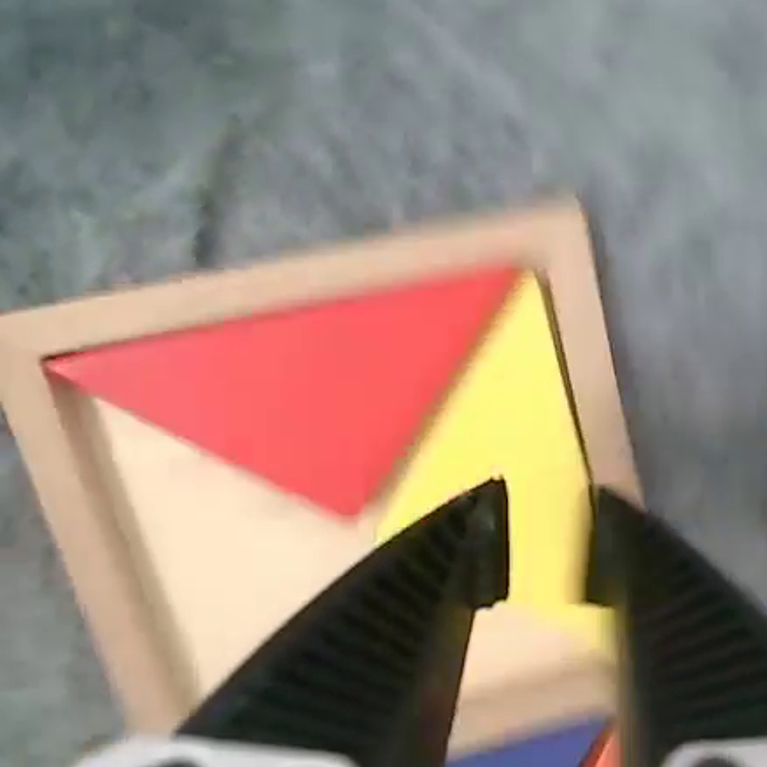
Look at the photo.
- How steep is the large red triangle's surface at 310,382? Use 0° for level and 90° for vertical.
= 1 deg
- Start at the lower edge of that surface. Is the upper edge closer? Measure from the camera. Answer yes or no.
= yes
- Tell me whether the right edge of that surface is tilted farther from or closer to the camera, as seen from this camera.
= closer
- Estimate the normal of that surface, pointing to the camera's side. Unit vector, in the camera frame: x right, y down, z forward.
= (-0.08, 0.17, -0.98)
